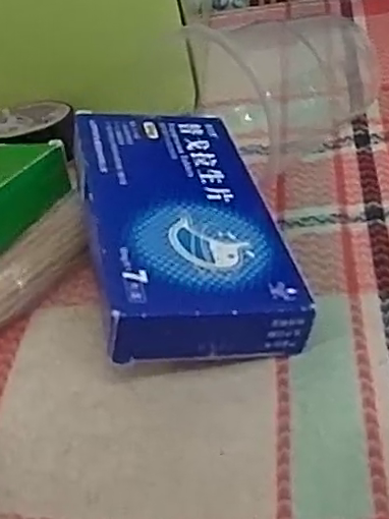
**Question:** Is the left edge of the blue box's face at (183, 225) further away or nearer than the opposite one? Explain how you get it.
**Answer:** Normal (right, down, forward): x=0.11, y=-0.76, z=-0.64
Result: Nearer

